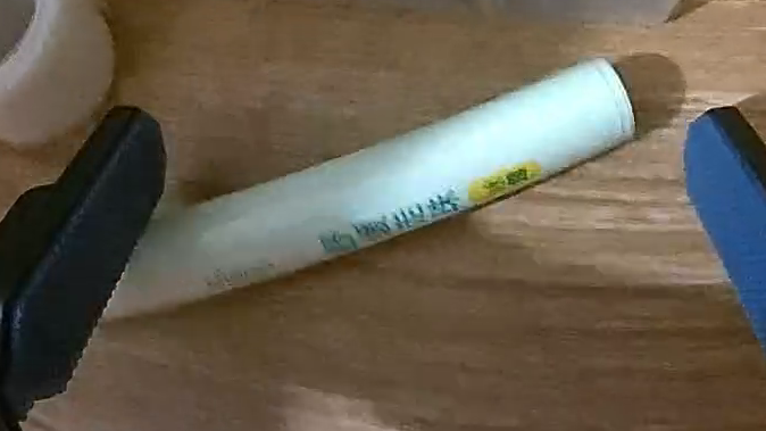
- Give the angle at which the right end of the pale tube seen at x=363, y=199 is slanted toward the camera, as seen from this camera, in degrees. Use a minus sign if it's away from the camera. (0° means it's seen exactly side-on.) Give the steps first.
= Ends: right x=626, y=91; left x=94, y=282
Axis, left to right (right, down, forward): [0.93, -0.35, -0.08]
Result: 7
